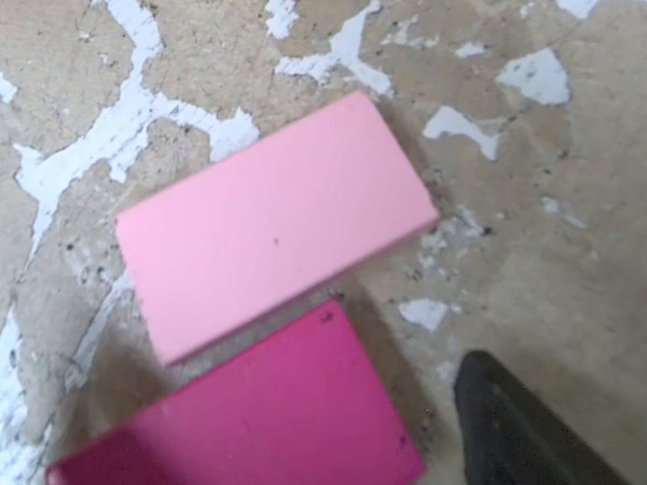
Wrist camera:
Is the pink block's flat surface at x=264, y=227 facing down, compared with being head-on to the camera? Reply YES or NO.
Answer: NO
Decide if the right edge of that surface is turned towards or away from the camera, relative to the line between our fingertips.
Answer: towards the camera
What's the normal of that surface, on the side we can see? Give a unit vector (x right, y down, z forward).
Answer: (0.05, -0.17, -0.98)
